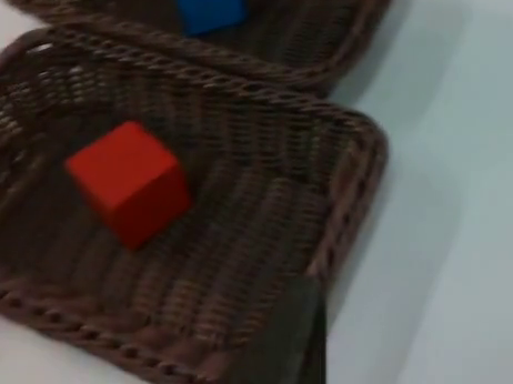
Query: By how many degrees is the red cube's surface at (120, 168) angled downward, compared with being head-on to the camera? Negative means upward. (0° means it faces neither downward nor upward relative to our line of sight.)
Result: -39
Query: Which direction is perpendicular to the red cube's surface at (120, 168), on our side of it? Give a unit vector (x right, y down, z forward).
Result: x=-0.11, y=-0.57, z=-0.81
